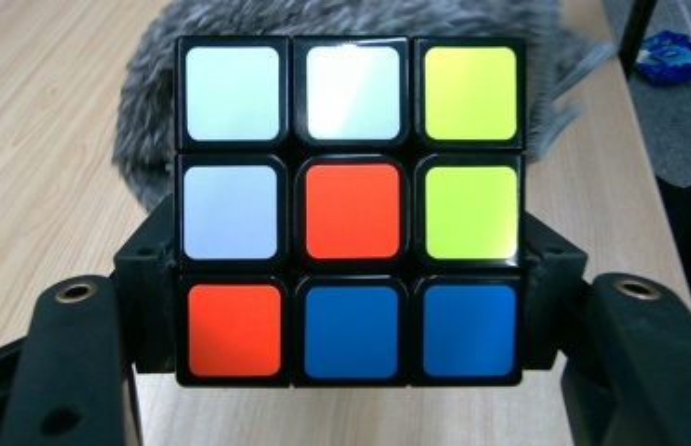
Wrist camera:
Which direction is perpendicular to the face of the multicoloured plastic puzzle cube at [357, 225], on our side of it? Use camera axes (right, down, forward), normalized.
x=0.10, y=0.06, z=-0.99

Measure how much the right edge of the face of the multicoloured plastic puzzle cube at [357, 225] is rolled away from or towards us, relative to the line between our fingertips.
0°

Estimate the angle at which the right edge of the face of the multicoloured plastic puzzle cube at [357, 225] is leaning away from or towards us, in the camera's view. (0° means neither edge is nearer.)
7° away from us

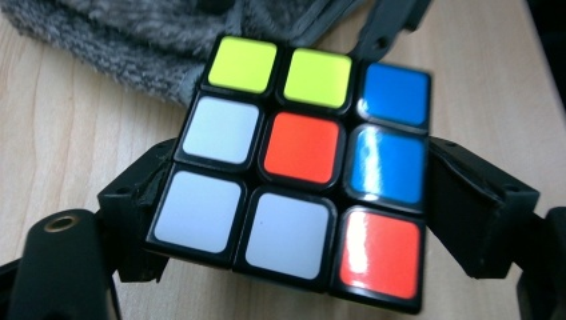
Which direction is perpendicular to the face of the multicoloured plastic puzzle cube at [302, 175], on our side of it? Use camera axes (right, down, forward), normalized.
x=0.01, y=-0.33, z=-0.94

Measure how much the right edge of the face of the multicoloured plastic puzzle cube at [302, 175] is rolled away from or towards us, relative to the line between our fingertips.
0°

